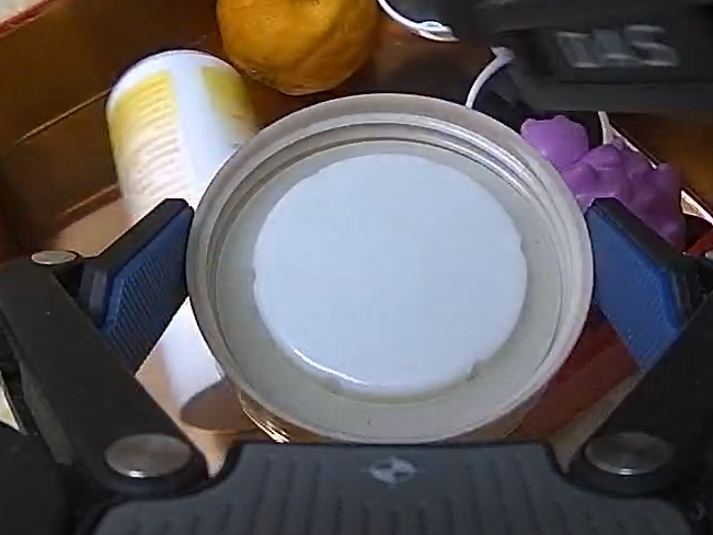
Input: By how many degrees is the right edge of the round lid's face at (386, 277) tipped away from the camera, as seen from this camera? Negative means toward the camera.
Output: -3
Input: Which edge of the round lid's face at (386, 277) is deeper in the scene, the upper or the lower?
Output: The upper edge.
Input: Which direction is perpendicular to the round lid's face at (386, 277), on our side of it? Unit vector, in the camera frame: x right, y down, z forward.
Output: (-0.07, -0.40, -0.91)
